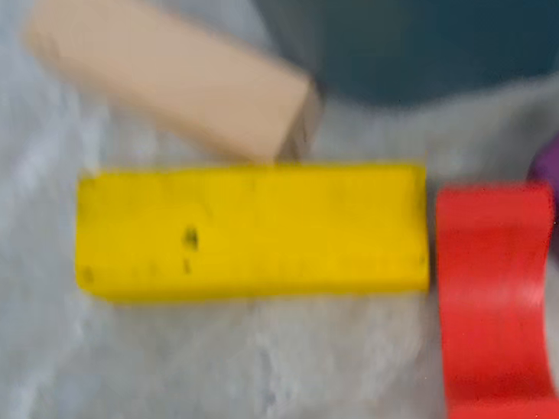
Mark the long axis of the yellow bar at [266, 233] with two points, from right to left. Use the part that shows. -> [428, 226] and [68, 242]
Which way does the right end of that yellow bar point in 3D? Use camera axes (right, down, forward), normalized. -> (0.96, -0.09, -0.27)
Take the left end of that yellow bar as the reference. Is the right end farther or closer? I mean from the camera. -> Closer
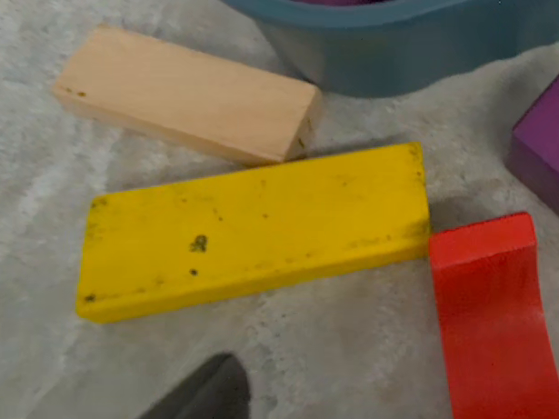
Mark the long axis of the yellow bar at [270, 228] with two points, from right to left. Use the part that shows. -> [427, 190] and [75, 274]
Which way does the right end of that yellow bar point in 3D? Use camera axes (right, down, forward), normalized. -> (0.96, -0.17, -0.23)
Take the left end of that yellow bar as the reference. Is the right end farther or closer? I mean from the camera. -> Closer
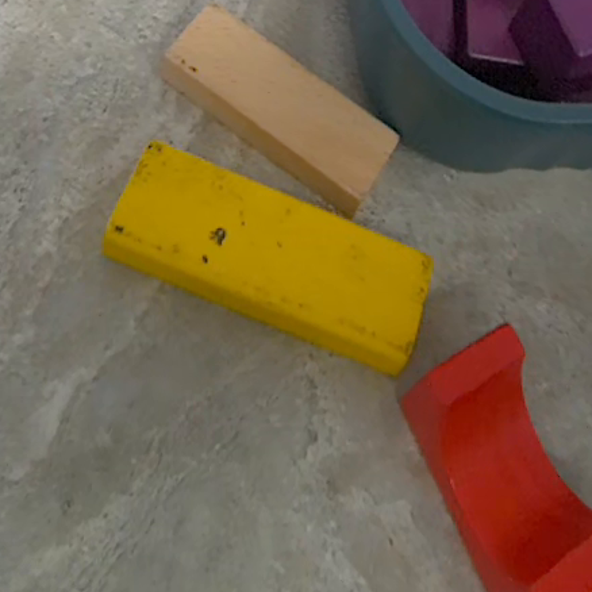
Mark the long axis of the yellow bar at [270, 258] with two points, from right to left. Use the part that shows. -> [422, 319] and [118, 197]
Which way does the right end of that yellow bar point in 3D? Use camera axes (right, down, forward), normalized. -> (0.94, 0.35, 0.06)
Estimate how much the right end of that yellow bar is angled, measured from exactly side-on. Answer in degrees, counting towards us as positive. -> -1
